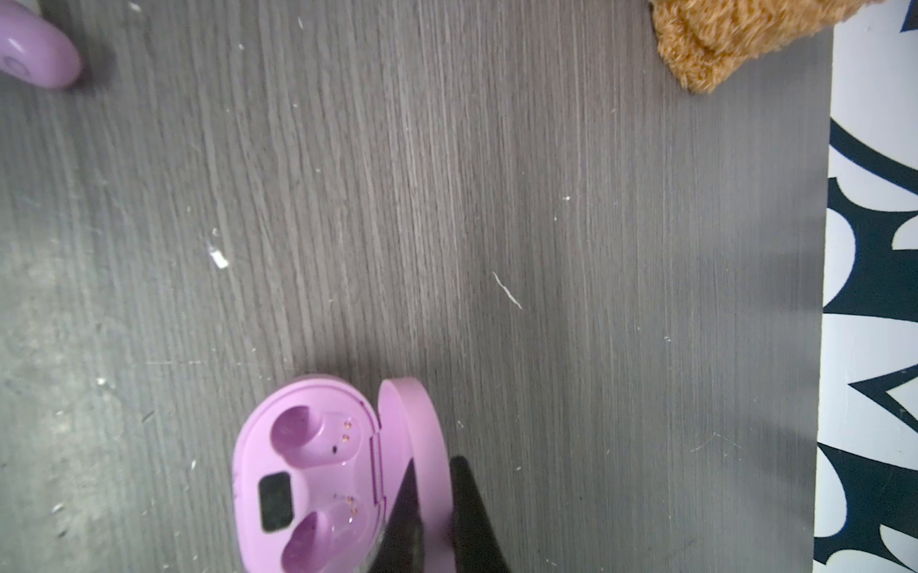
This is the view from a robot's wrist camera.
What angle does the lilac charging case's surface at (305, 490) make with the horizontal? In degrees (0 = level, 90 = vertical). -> 4 degrees.
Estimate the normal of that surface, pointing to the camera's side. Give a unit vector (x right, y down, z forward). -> x=0.42, y=-0.01, z=-0.91
